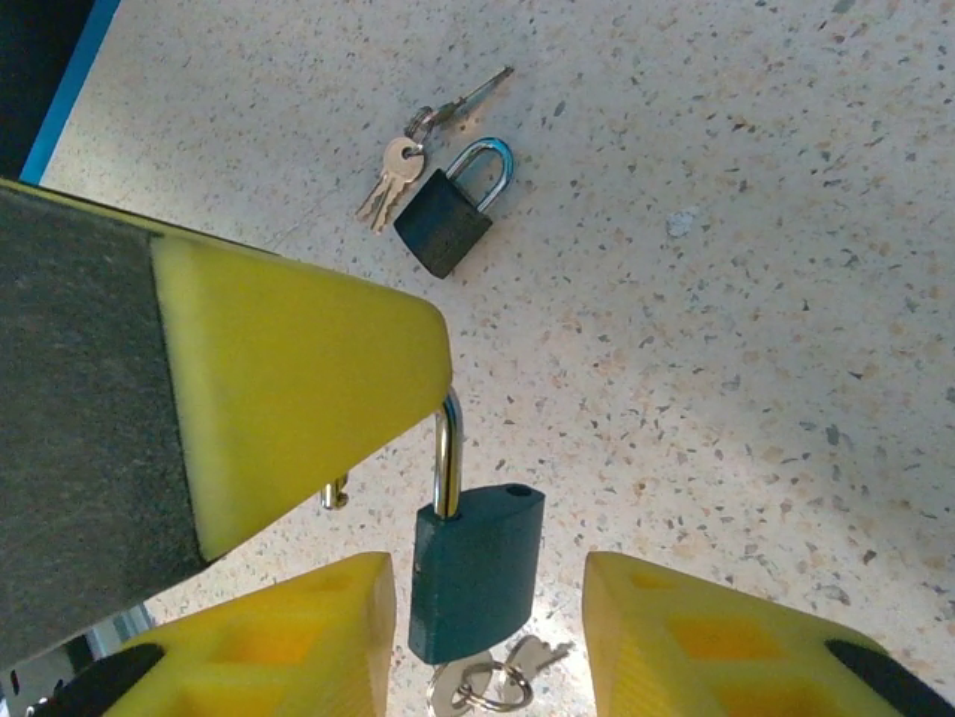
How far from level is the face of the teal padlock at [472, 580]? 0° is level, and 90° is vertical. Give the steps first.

Normal (right, down, forward): (0.28, 0.19, -0.94)
Up: (-0.53, -0.16, -0.83)
Result: 53 degrees.

